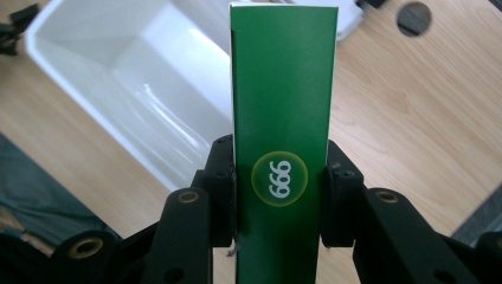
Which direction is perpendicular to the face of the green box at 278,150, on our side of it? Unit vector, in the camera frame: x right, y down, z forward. [-0.02, 0.24, -0.97]
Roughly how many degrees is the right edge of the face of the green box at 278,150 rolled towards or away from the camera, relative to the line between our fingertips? 2 degrees towards
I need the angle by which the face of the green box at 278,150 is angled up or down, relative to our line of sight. 16 degrees down
